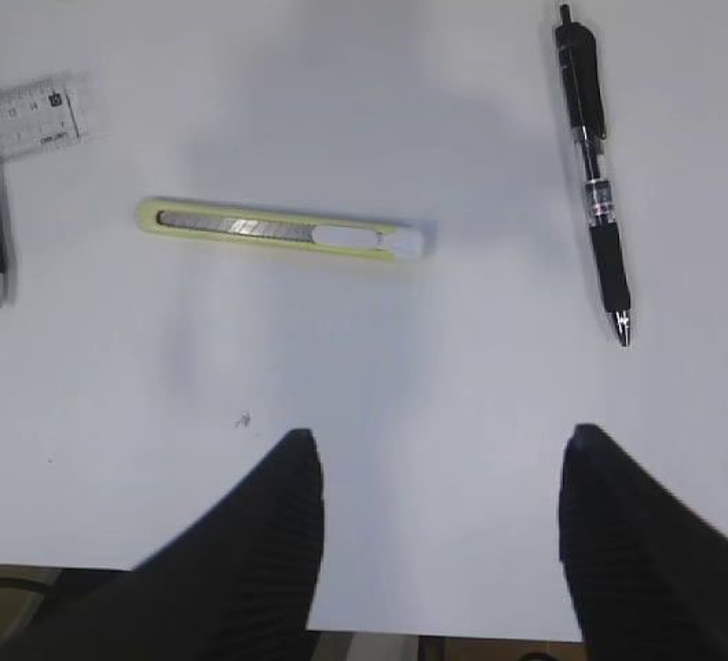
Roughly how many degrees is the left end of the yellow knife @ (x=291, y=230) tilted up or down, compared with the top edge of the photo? up by 6 degrees
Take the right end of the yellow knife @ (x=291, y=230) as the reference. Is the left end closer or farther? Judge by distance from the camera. farther
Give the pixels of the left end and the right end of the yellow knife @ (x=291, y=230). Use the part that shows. (x=136, y=213) and (x=430, y=246)
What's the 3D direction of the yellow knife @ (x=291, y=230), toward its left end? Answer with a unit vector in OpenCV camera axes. (-0.97, -0.12, 0.20)
